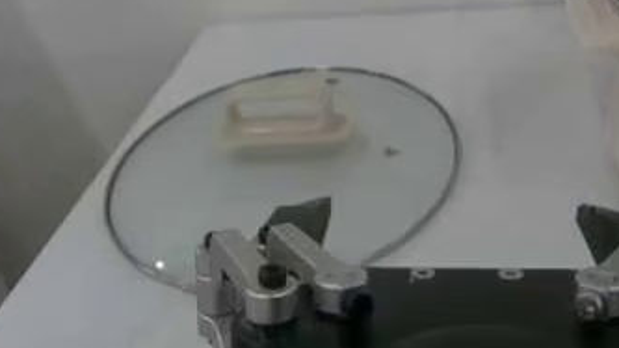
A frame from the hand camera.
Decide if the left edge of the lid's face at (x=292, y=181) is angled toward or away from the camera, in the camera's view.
Away from the camera.

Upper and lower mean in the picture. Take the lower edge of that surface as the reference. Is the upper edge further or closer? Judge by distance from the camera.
Further.

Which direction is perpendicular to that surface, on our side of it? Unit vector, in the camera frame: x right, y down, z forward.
x=-0.17, y=-0.76, z=-0.63

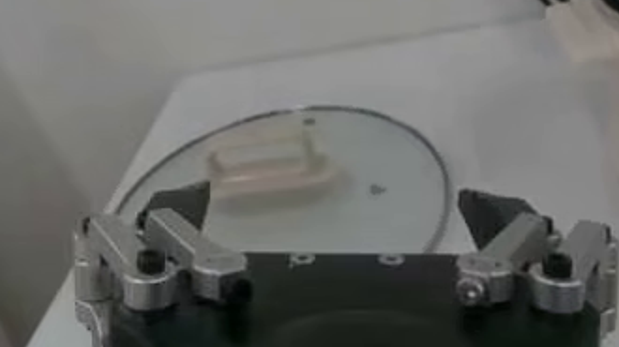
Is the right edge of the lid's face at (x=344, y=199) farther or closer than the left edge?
Closer.

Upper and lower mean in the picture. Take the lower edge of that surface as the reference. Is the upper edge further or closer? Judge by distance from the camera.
Further.

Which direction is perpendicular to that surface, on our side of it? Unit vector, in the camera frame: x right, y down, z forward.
x=-0.20, y=-0.78, z=-0.59

